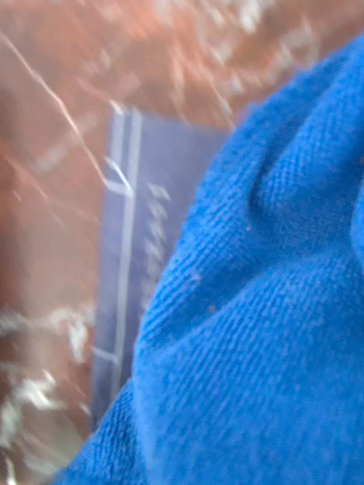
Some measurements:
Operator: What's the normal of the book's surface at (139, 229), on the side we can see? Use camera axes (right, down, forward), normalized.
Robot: [-0.45, 0.26, -0.85]
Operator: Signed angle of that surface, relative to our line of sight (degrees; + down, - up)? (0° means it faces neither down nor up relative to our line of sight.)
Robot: 16
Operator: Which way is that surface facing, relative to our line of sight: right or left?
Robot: Left
